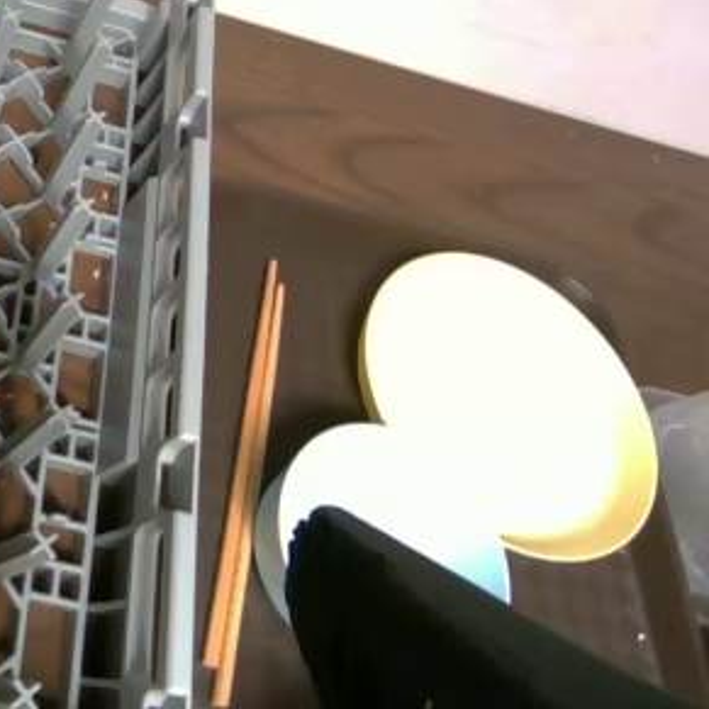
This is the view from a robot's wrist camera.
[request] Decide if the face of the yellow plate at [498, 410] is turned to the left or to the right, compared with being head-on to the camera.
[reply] to the right
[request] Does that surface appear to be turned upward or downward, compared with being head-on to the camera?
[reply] upward
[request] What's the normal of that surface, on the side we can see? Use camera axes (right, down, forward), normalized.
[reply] x=0.55, y=-0.34, z=-0.76
